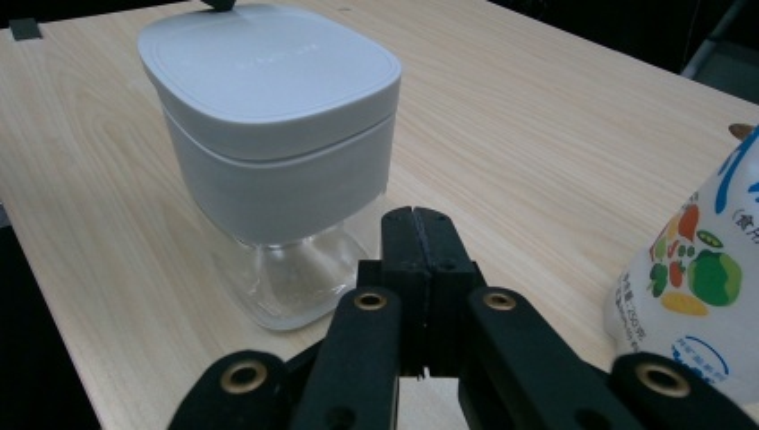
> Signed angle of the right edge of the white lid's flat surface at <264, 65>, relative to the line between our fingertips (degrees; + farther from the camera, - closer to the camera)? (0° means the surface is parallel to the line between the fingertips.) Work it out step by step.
Normal (right, down, forward): [0.09, -0.66, -0.74]
Line between the fingertips: [1.00, 0.01, 0.01]
Result: 4
